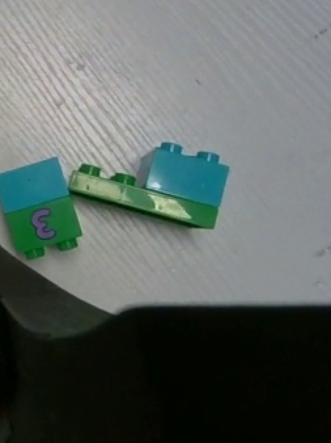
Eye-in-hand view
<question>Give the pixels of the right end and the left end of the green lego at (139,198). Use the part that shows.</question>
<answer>(216,221) and (70,178)</answer>
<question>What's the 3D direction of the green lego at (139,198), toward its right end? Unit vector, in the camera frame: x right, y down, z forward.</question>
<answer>[0.95, 0.30, 0.11]</answer>
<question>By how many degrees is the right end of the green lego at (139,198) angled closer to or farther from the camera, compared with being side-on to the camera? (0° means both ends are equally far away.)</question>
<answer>farther by 4 degrees</answer>
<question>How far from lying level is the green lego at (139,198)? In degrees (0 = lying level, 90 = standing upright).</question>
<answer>5 degrees</answer>
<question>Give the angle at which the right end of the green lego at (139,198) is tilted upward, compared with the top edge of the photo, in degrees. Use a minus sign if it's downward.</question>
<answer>-17</answer>
